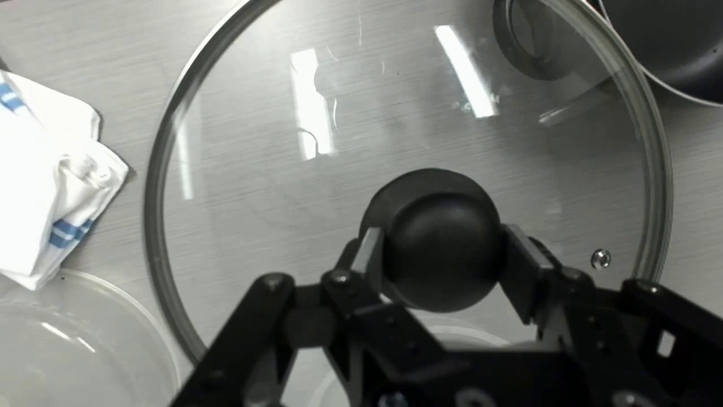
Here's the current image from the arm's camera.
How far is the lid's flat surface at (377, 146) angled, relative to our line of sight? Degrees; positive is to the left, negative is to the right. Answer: -4
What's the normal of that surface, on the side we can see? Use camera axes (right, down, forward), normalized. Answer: [0.02, 0.22, -0.98]
